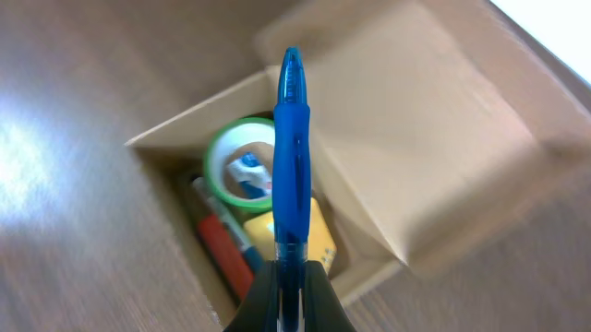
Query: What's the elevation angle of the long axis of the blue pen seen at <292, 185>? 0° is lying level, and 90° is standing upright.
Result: 11°
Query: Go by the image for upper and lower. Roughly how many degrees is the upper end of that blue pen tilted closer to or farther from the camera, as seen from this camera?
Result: 1° farther from the camera
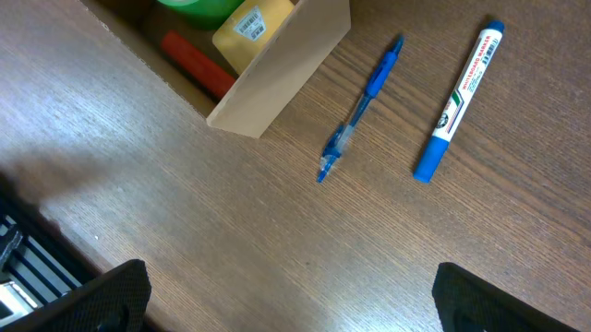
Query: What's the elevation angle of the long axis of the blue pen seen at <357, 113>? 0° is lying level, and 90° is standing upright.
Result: 3°
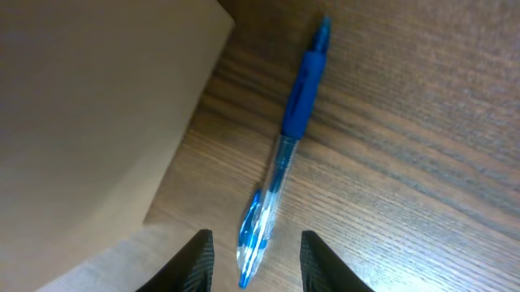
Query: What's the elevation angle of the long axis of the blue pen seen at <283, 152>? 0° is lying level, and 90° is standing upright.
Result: 3°
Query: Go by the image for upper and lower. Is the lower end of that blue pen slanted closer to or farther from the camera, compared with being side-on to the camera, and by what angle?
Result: 17° farther from the camera
